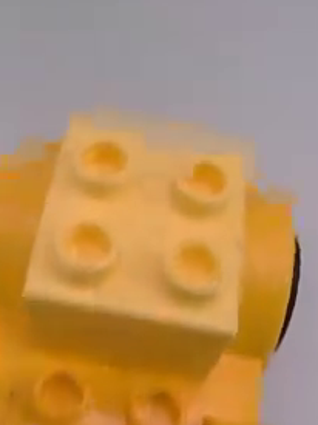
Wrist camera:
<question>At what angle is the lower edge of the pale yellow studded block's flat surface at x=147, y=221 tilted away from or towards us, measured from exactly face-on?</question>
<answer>34 degrees towards</answer>
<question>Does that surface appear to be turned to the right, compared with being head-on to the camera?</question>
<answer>Yes</answer>
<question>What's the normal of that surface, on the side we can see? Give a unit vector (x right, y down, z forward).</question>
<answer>(0.17, -0.57, -0.80)</answer>
